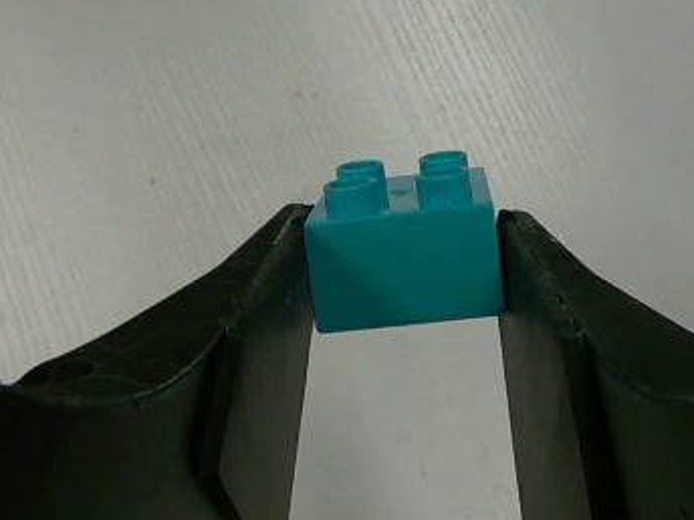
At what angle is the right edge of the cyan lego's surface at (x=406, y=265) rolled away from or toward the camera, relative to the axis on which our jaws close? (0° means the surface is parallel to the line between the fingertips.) Toward the camera by 2°
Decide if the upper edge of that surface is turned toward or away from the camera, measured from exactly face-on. Toward the camera
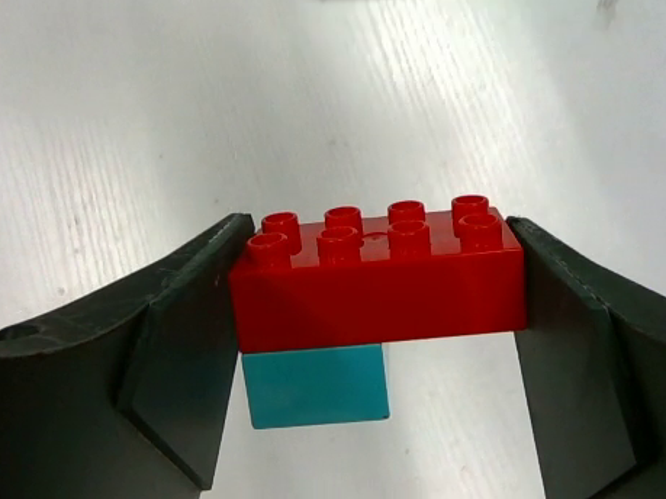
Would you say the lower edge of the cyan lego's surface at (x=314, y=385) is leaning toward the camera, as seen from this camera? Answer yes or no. No
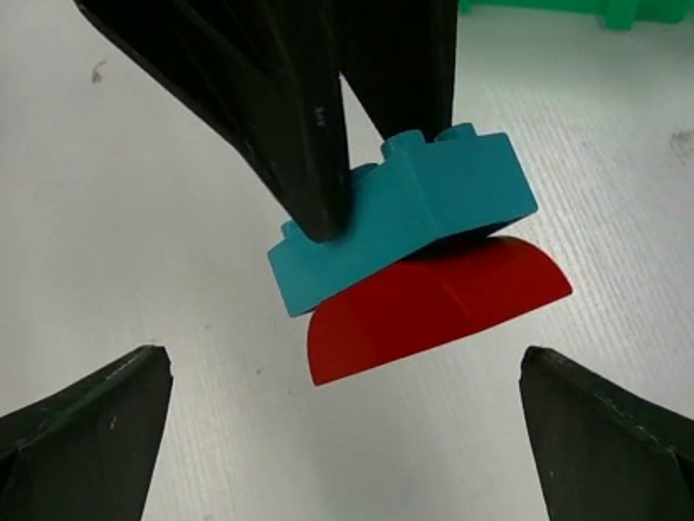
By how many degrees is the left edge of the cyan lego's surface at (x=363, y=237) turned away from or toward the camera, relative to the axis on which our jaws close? Away from the camera by 49°
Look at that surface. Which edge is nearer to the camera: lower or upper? The upper edge
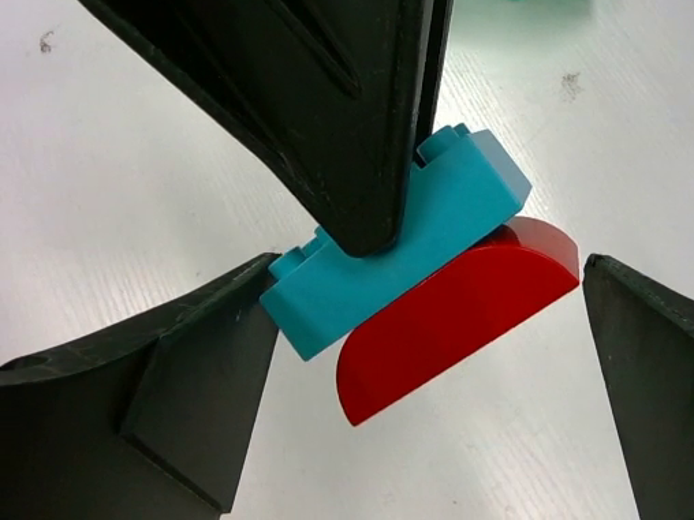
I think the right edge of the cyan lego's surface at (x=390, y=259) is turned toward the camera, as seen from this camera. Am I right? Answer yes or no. Yes
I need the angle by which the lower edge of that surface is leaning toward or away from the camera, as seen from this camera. Away from the camera by 13°
